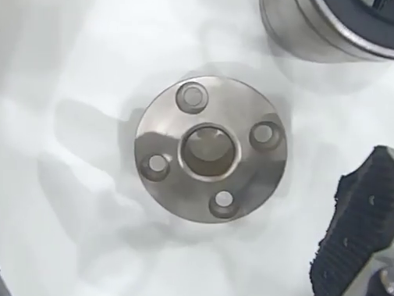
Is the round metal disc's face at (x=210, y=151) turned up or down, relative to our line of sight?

Down.

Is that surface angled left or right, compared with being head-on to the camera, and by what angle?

2 deg left.

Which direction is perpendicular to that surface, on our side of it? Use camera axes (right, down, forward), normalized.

x=-0.07, y=0.16, z=-0.98

